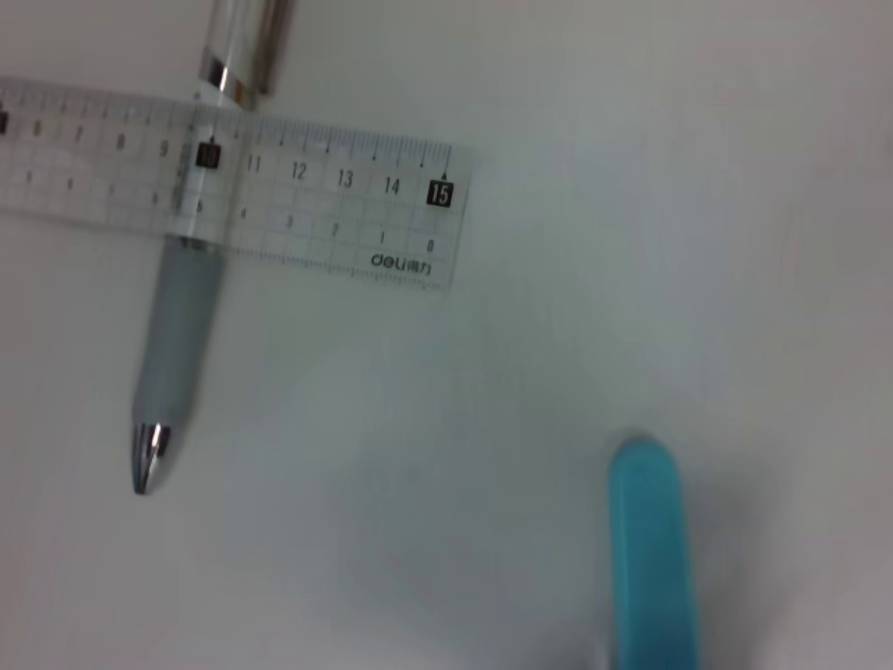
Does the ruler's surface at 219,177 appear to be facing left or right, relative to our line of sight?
Left
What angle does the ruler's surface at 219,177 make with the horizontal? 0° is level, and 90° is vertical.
8 degrees
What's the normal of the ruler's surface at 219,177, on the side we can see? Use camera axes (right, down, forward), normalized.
[-0.20, -0.04, -0.98]
